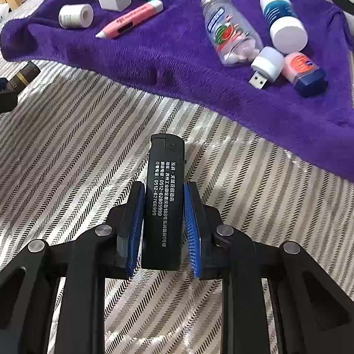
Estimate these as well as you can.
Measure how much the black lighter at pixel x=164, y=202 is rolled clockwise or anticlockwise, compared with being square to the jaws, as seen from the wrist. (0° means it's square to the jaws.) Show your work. Ends: upper x=166, y=133; lower x=162, y=270
Axis, lower to upper (right, down, forward): (0.00, -0.95, 0.30)
Fingers: (-0.06, -0.45, 0.89)
Result: Clockwise by 2 degrees.
